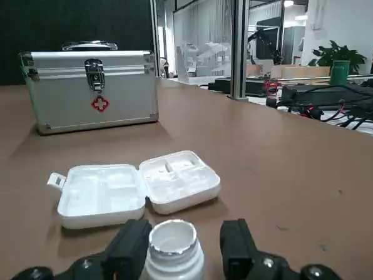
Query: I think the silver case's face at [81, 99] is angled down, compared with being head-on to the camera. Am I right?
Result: yes
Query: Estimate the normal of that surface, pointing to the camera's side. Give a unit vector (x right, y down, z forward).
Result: [0.33, 0.30, -0.89]
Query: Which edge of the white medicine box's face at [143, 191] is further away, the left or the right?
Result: left
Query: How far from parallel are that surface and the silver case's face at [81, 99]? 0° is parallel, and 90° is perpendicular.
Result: 88 degrees
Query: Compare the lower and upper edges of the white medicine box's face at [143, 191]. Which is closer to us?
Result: lower
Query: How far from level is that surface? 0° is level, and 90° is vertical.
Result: 2 degrees
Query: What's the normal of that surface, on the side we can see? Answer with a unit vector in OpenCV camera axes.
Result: [-0.07, -0.95, -0.31]
